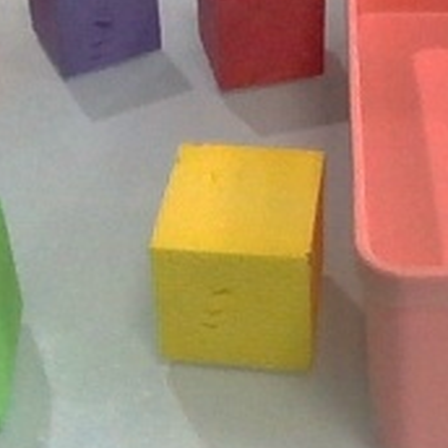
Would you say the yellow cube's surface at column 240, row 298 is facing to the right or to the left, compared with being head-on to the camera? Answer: left
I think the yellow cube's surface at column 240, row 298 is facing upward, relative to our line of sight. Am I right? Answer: no
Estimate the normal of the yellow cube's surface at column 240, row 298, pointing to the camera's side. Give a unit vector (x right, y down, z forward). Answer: [-0.17, 0.67, -0.72]
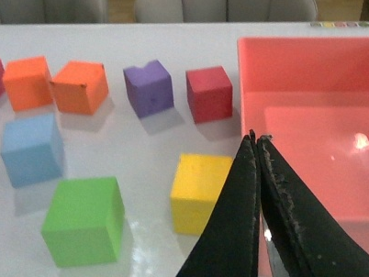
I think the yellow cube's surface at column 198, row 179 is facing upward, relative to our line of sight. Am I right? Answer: yes
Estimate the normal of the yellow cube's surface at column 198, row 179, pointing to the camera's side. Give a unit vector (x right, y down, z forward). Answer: [-0.08, -0.72, -0.69]
